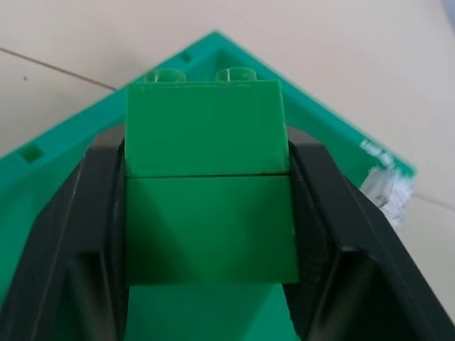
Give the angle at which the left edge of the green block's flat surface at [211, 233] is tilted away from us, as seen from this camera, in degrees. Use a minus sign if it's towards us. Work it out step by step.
Normal (right, down, forward): [0.11, -0.06, -0.99]
Result: -4
